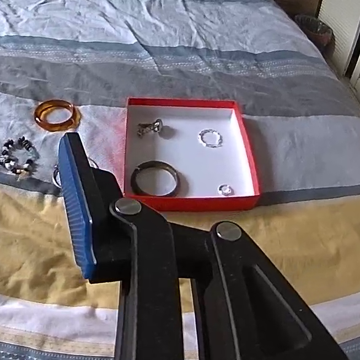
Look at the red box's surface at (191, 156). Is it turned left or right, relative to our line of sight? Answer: right
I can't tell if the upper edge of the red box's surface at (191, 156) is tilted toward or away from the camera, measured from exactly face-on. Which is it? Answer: away from the camera
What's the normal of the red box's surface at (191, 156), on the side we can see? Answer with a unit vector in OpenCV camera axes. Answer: x=0.21, y=-0.58, z=-0.79
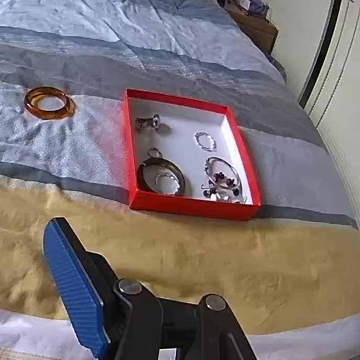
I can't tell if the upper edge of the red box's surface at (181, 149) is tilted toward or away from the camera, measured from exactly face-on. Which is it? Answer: away from the camera
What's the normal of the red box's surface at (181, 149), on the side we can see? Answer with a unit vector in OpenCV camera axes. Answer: x=0.39, y=-0.60, z=-0.69
